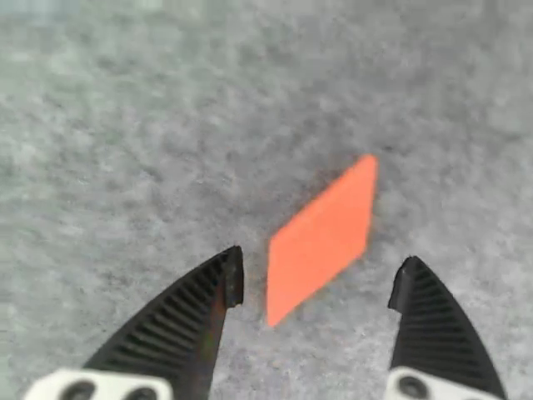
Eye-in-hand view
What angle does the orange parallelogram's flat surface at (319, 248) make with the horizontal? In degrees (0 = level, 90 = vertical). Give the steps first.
Normal (right, down, forward): (0.07, 0.29, -0.95)
Up: (0.05, 0.32, -0.94)
Result: 2°.
